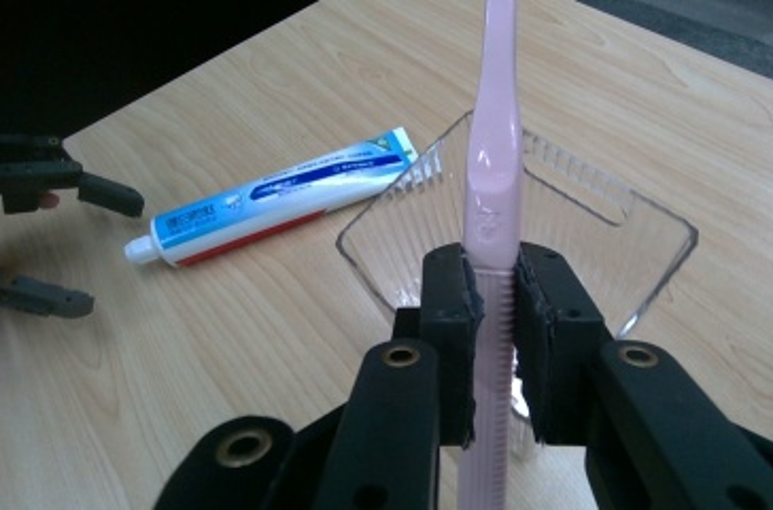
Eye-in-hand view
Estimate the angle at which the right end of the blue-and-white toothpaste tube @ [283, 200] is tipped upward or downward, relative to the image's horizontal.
21° upward
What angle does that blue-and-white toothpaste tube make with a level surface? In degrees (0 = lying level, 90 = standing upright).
4°
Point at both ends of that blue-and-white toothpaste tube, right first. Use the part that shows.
[414, 149] and [128, 260]
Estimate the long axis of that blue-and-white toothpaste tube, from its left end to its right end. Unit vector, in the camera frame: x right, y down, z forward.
x=0.91, y=-0.40, z=0.10
